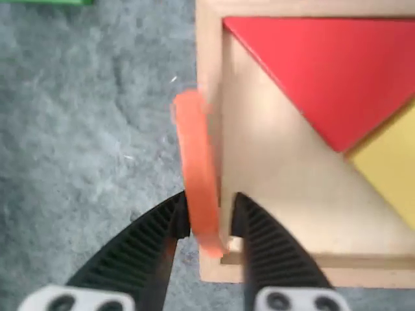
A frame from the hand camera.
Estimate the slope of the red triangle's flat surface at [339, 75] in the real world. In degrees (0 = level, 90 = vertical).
4°
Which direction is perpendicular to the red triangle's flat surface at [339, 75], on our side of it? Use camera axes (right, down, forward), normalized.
x=-0.08, y=0.31, z=-0.95
